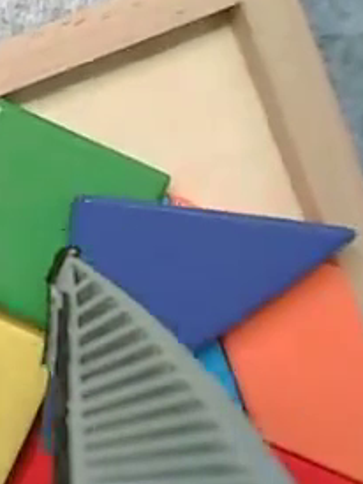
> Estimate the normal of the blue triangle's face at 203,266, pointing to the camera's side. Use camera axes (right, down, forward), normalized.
[0.22, 0.23, -0.95]
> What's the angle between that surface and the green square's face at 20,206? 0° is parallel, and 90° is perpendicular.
7°
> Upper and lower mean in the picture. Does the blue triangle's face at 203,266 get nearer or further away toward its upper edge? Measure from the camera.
Nearer
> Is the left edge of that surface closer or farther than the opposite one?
Closer
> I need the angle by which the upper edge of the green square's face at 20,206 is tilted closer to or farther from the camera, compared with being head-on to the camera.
6° closer to the camera
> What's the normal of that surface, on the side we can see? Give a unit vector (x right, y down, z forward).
[0.29, 0.14, -0.95]
